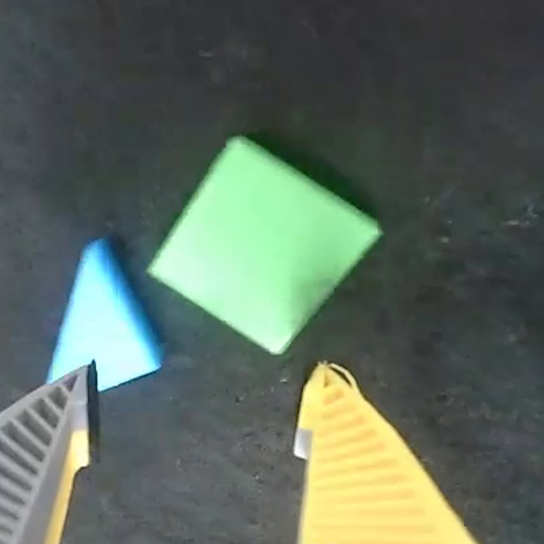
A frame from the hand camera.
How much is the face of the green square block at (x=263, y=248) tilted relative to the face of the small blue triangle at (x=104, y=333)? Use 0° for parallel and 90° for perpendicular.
2°.
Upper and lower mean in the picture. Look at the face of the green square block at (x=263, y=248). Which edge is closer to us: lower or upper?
Upper.
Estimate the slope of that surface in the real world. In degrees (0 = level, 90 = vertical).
3°.
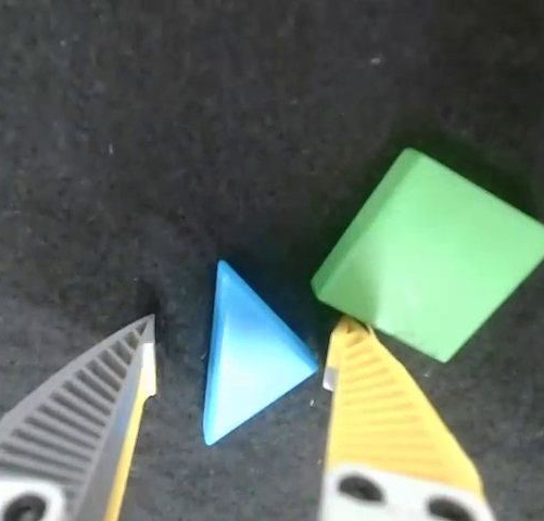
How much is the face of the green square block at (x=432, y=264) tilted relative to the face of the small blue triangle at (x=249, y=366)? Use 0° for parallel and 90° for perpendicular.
4°.
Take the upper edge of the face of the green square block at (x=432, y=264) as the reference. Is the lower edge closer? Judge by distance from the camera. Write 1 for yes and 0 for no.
0
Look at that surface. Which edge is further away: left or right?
Right.
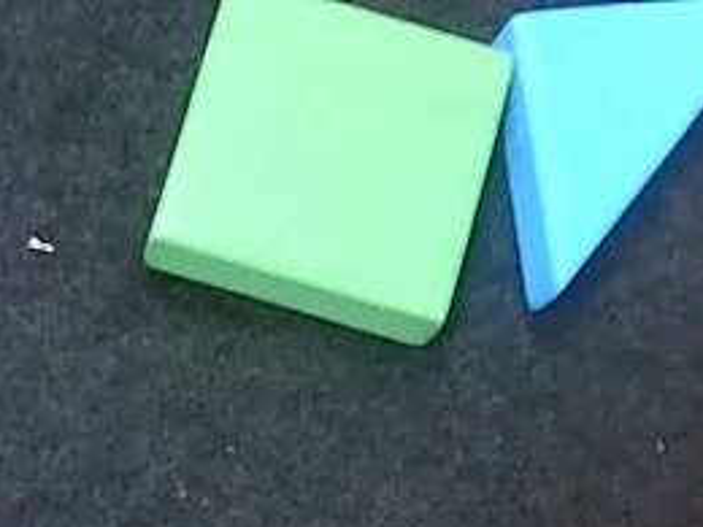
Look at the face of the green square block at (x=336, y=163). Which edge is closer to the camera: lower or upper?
Lower.
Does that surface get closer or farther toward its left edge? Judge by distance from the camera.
Closer.
